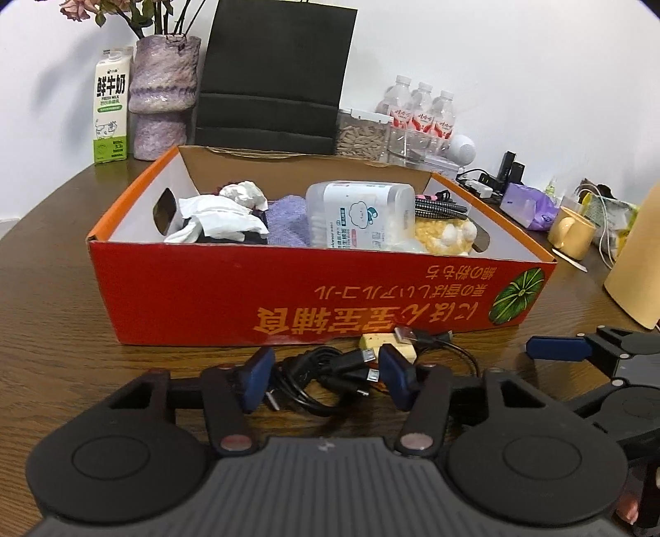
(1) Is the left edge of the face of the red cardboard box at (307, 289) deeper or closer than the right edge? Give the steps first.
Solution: Normal (right, down, forward): (0.23, 0.59, -0.77)
Result: closer
